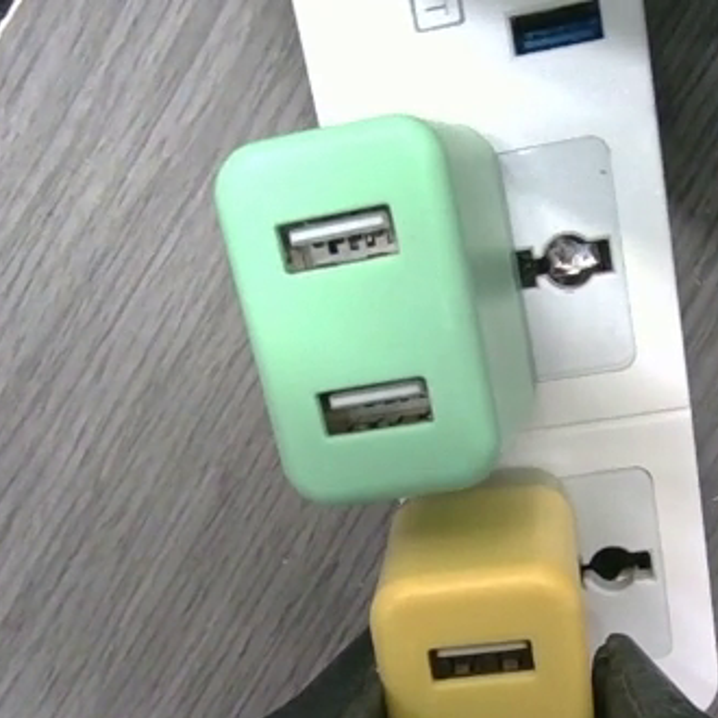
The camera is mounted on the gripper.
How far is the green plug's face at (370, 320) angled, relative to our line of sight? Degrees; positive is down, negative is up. 3
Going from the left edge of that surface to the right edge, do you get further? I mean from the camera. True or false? False
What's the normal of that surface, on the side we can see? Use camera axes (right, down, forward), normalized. [-0.22, 0.09, -0.97]
